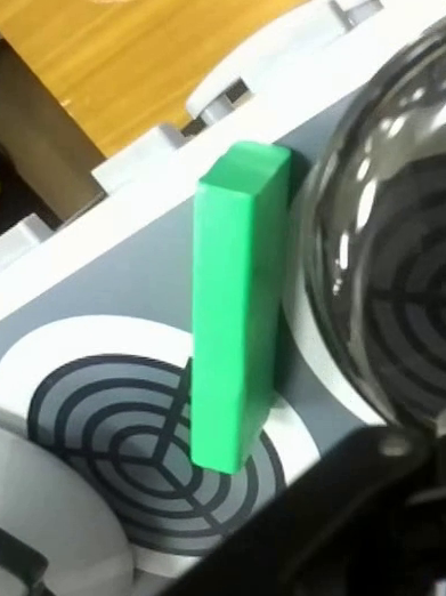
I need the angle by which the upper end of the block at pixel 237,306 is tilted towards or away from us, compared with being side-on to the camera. 36° towards
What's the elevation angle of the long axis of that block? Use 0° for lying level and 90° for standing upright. 1°
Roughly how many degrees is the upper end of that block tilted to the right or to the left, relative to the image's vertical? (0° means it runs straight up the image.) 4° right
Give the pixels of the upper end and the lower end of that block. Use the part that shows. 248,142 and 227,473
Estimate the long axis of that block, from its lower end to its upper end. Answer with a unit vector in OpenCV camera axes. (0.04, -0.82, -0.57)
